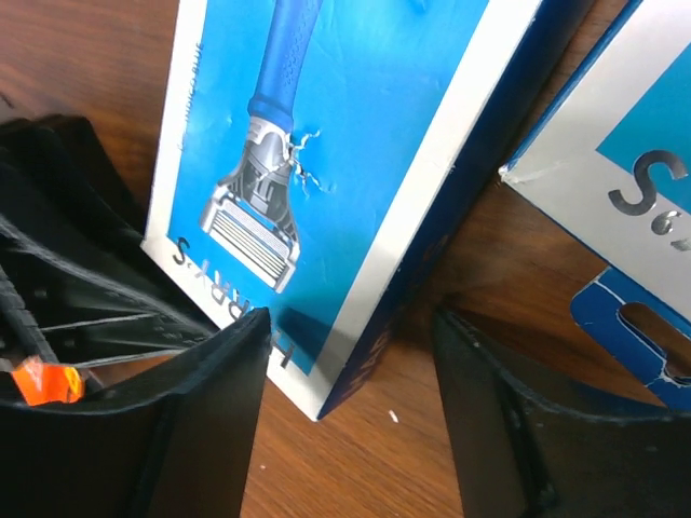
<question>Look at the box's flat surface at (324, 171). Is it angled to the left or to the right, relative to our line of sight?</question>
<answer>Left.</answer>
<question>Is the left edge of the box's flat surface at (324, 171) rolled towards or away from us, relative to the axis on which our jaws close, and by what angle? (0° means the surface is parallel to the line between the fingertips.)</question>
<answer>Away by 35°.</answer>
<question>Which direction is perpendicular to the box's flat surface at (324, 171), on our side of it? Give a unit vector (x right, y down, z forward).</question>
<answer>(-0.59, 0.21, -0.78)</answer>
